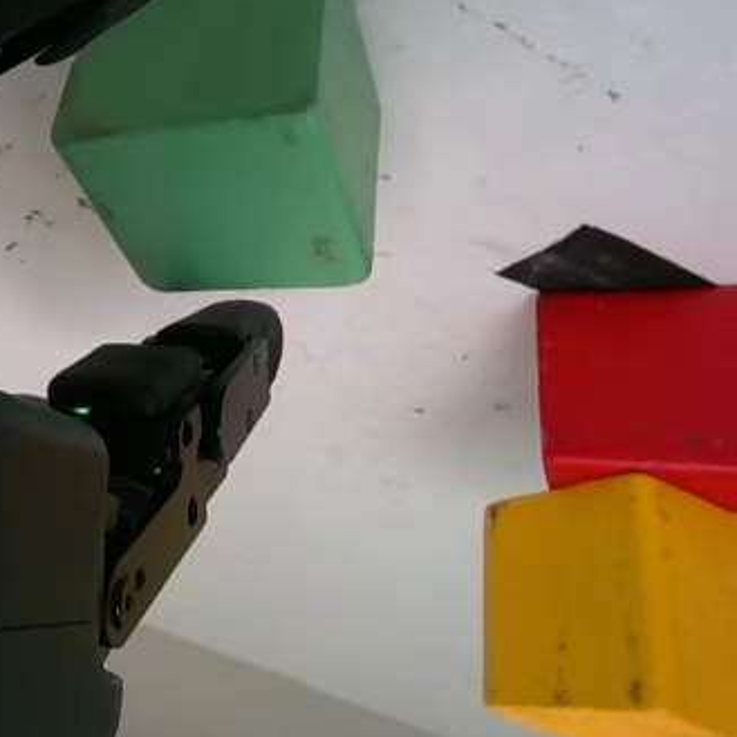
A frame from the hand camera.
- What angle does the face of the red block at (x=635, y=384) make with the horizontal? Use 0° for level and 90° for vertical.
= 89°
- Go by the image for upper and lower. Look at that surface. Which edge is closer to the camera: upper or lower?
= lower
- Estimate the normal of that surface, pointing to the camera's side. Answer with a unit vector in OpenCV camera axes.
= x=-0.21, y=-0.46, z=-0.86
